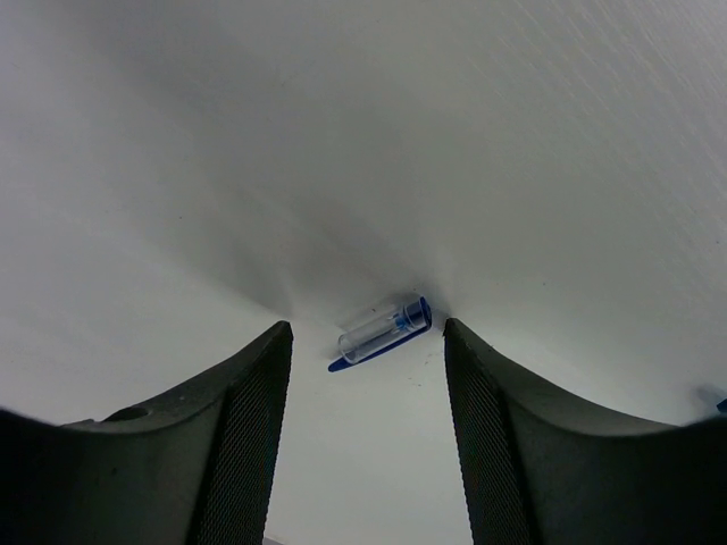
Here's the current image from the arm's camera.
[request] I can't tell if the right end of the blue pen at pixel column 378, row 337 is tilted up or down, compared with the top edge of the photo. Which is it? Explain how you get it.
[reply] Ends: right column 431, row 310; left column 326, row 364
Result: Up.
